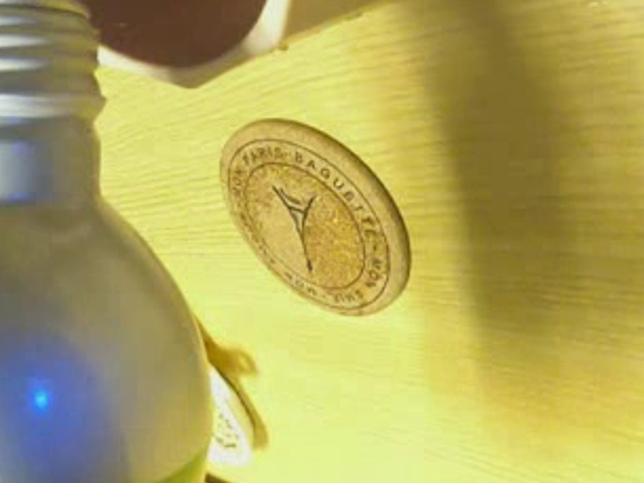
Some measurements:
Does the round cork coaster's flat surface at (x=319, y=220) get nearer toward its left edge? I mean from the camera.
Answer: no
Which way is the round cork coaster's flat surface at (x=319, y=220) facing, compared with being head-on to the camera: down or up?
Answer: down
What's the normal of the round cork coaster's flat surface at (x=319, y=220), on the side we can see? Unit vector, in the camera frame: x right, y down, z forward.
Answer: x=-0.61, y=0.50, z=-0.62
